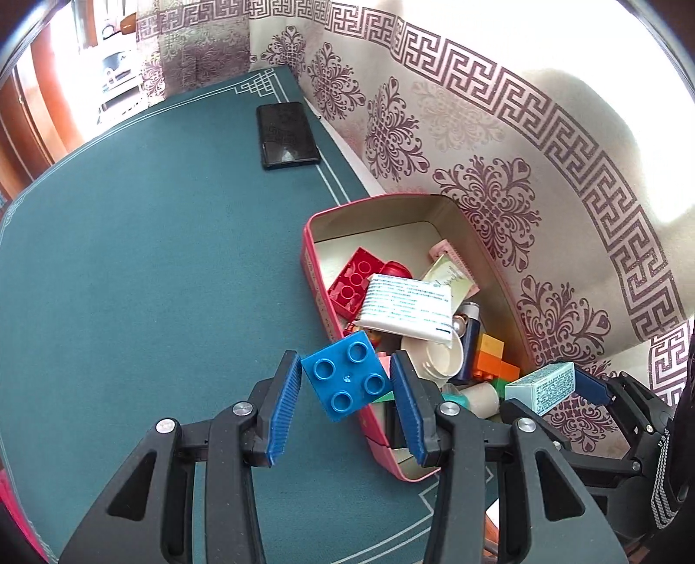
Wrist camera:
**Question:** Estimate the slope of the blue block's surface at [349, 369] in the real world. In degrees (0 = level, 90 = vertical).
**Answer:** 17 deg

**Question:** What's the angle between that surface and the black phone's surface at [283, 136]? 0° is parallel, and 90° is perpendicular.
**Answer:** 16 deg

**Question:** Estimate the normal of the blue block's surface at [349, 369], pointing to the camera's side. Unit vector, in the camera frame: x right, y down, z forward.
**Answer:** [0.06, -0.13, -0.99]

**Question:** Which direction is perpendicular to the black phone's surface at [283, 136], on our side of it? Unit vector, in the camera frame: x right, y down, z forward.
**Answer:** [0.20, -0.36, -0.91]

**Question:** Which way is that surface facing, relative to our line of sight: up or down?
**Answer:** up

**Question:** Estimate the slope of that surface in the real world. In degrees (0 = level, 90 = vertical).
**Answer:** 2 deg

